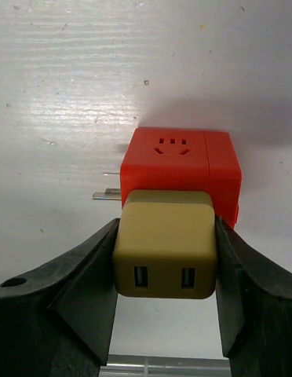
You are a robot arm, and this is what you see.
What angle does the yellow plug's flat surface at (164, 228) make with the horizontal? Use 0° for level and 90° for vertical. 81°.
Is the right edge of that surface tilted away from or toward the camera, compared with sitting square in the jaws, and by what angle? Away from the camera by 3°.
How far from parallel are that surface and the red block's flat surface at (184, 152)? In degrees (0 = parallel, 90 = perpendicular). 9°.
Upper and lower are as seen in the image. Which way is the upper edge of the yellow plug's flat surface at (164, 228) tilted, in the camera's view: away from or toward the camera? Away from the camera.
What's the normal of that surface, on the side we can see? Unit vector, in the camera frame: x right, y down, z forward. x=-0.03, y=-0.75, z=-0.66
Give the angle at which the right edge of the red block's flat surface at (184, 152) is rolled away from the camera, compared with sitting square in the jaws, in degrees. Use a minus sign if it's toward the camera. 3
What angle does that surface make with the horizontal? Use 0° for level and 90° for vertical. 89°.
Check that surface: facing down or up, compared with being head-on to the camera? Up.
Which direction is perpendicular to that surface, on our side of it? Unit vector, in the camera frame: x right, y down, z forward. x=0.00, y=-0.85, z=-0.53
